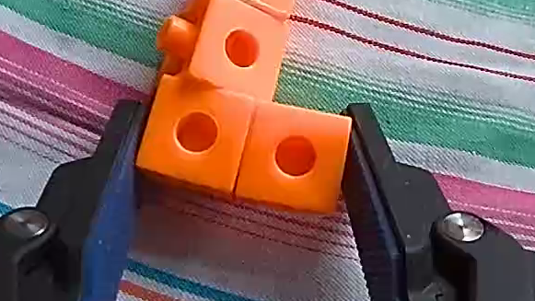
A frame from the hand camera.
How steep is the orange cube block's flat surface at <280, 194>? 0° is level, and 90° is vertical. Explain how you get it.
Normal (right, down, forward): [0.07, -0.12, -0.99]
Up: [0.12, -0.27, -0.96]
Result: 9°
